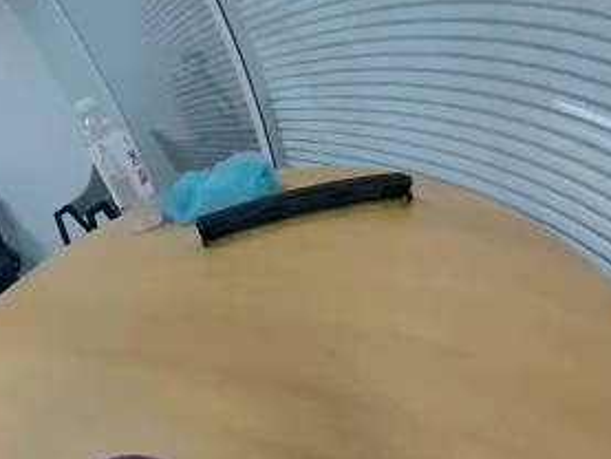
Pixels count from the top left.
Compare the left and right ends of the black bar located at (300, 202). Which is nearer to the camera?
The left end
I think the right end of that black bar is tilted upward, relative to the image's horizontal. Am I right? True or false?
True
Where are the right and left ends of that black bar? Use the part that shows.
(412, 184) and (197, 230)
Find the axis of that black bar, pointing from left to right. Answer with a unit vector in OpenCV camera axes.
x=0.96, y=-0.21, z=0.17
